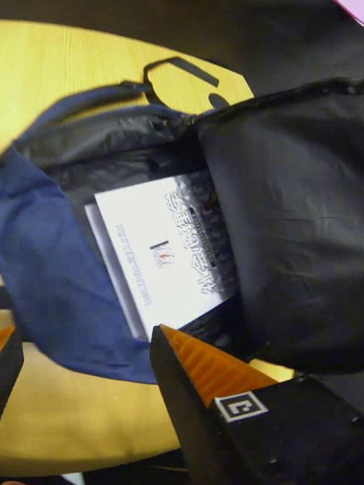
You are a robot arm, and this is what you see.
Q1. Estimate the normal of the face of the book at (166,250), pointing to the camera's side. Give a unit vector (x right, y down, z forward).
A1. [0.59, -0.11, -0.80]

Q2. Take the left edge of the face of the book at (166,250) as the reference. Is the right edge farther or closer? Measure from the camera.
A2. Farther

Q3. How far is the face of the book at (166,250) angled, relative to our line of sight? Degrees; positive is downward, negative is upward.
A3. -5

